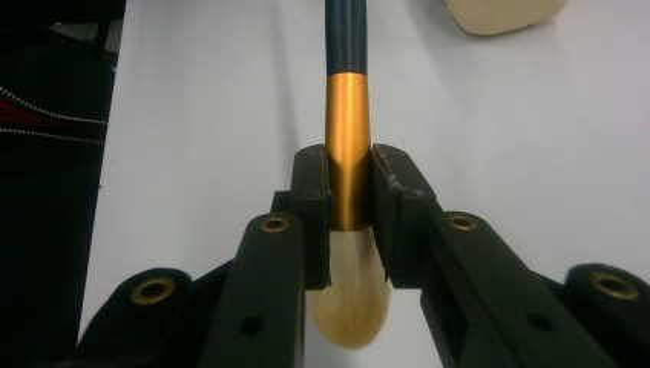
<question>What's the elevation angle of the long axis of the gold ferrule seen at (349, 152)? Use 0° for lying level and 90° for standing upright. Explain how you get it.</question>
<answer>Ends: upper (347, 72); lower (350, 229)
Axis, lower to upper (right, down, forward): (-0.02, -1.00, 0.05)
Up: (-0.09, -0.47, -0.88)
Result: 25 degrees</answer>
